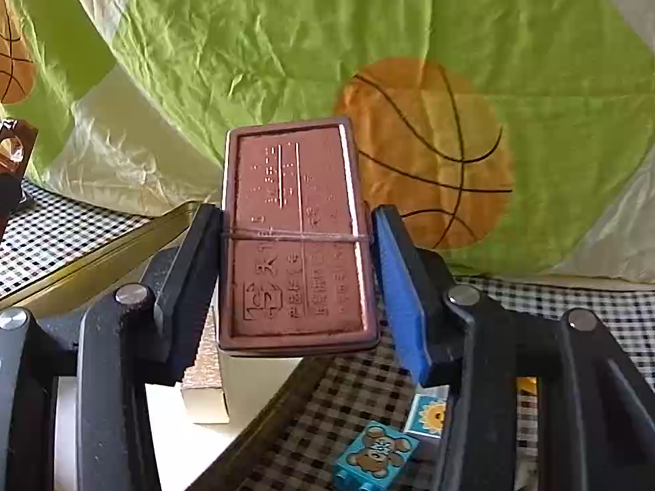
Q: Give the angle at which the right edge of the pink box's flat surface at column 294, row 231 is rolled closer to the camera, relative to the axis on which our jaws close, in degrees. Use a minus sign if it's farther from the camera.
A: 6
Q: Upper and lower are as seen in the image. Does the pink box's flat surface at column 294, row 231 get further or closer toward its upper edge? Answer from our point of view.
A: Further
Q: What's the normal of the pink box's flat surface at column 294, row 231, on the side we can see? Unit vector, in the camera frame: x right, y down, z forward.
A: (-0.04, -0.34, -0.94)
